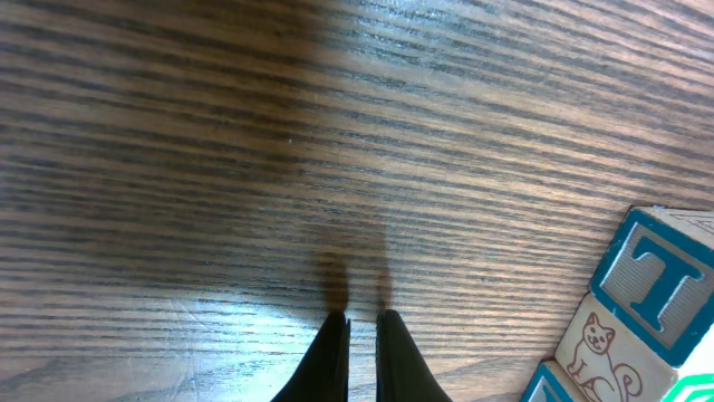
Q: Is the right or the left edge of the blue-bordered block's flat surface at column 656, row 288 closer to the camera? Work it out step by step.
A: Normal (right, down, forward): [-0.97, -0.11, -0.23]
Result: the right edge
